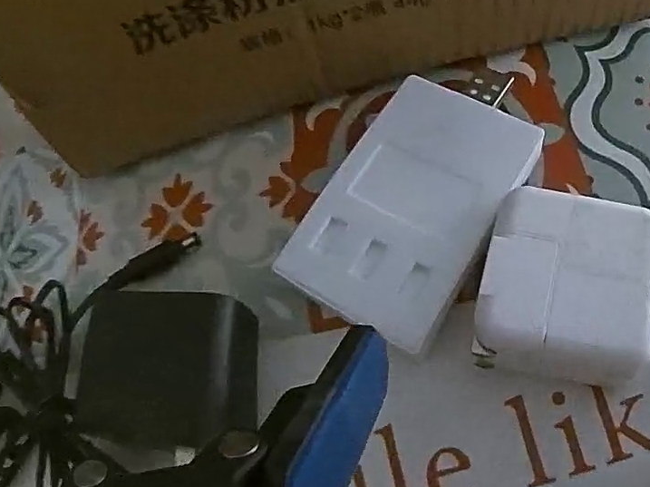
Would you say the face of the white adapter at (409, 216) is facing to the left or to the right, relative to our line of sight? left
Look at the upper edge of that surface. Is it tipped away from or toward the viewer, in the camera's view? away
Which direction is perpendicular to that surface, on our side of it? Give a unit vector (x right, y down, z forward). [-0.27, -0.37, -0.89]
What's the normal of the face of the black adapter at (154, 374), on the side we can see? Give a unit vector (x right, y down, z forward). [-0.25, -0.45, -0.86]
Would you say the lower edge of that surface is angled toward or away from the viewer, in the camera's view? toward
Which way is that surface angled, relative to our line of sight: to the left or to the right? left
